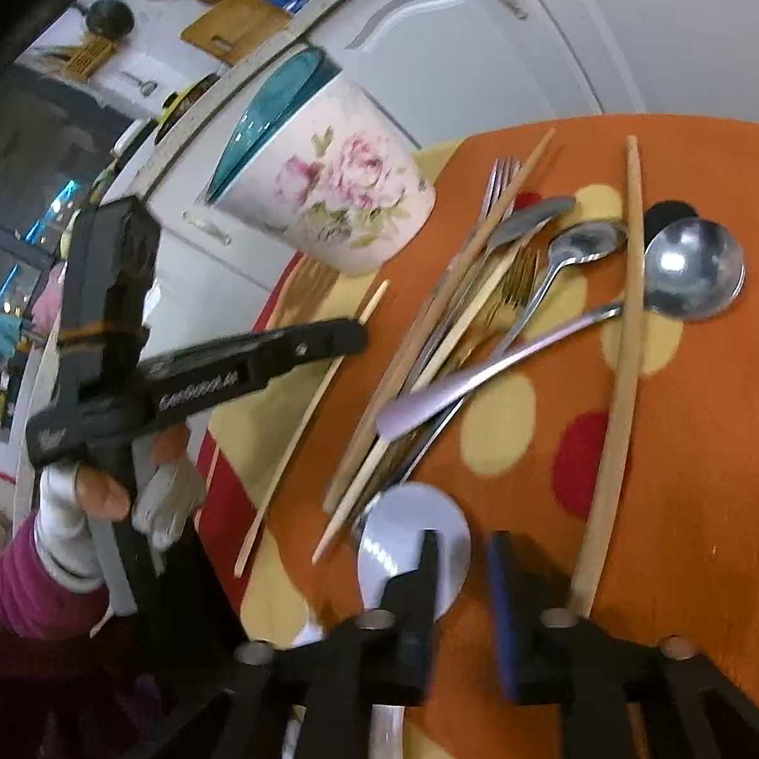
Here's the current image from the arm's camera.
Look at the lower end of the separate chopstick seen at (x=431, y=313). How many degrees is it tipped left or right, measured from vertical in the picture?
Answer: left by 31 degrees
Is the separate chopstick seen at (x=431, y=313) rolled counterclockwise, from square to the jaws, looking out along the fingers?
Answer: nope
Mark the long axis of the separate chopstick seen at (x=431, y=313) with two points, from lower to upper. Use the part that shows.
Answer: (x=324, y=510) and (x=555, y=130)
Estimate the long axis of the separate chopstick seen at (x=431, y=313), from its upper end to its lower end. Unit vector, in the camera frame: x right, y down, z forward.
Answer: (-0.49, 0.87, -0.02)
